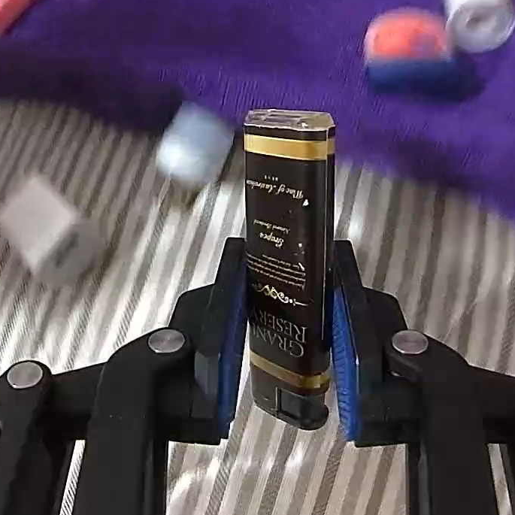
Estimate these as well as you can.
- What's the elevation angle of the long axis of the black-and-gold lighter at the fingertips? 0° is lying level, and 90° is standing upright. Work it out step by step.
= Ends: upper (289,109); lower (287,429)
Axis, lower to upper (right, down, forward): x=-0.01, y=-0.95, z=-0.32
Up: x=-0.14, y=-0.26, z=-0.96
Result: 34°.
